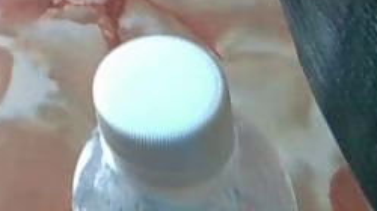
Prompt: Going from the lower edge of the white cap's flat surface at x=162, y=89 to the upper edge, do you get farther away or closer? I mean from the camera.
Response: Farther away.

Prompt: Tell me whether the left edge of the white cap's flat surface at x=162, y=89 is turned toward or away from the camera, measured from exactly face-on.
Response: Away.

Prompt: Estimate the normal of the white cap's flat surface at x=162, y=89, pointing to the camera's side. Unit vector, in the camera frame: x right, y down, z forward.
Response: (-0.09, -0.57, -0.82)

